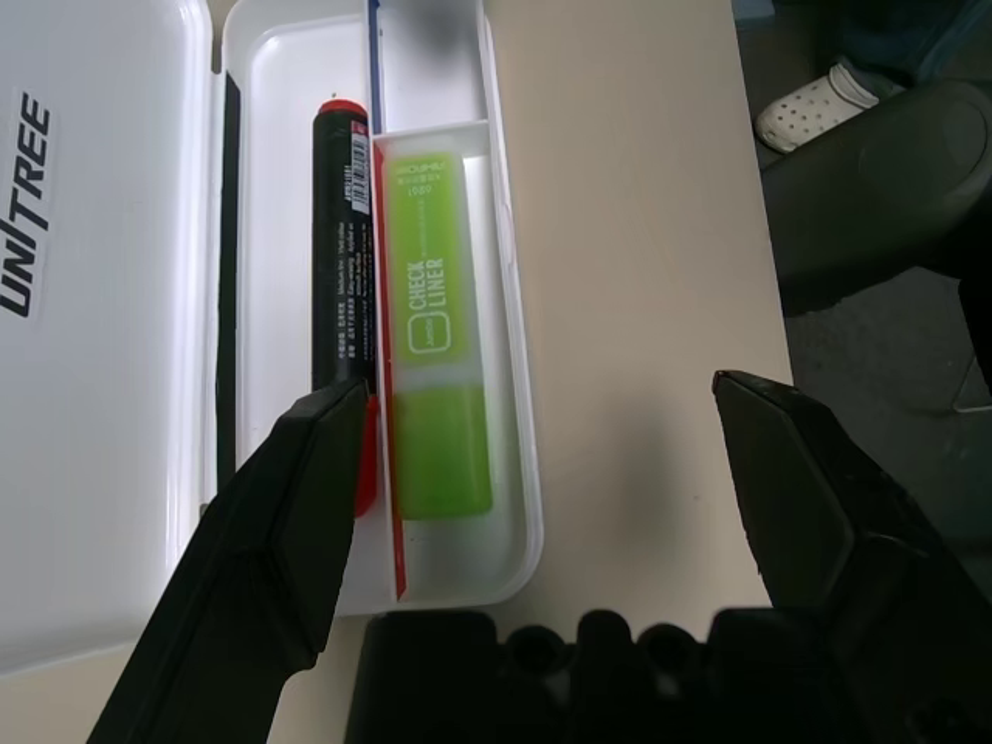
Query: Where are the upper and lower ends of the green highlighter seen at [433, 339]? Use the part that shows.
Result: [419, 155] and [446, 517]
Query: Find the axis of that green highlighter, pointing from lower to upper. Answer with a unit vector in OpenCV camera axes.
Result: [-0.09, -0.97, 0.22]
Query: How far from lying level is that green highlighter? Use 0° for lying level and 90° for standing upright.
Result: 1 deg
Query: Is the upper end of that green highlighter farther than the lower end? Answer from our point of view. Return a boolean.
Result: true
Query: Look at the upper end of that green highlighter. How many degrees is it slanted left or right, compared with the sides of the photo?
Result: 4 deg left
